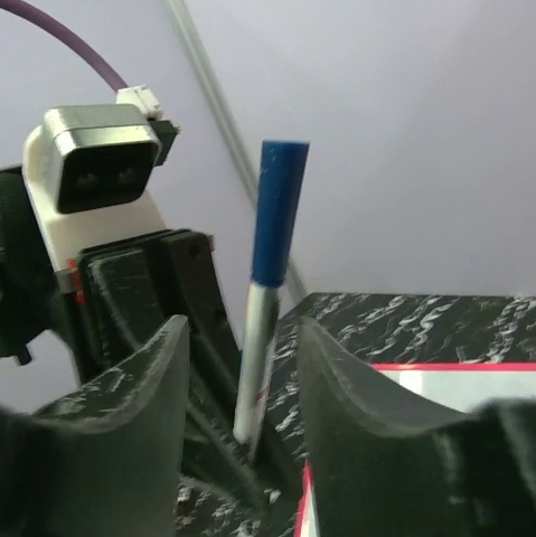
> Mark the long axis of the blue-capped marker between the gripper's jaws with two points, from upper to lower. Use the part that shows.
(287, 140) and (242, 454)
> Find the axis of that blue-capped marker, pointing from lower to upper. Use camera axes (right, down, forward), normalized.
(0.12, -0.86, -0.50)
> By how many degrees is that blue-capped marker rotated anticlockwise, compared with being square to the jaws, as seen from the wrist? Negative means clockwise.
-7
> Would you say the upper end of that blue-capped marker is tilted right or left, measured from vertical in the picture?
Right
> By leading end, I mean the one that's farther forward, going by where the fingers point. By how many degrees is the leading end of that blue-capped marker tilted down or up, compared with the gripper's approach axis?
Up by 71°
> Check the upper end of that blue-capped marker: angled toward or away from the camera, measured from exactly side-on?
Toward the camera
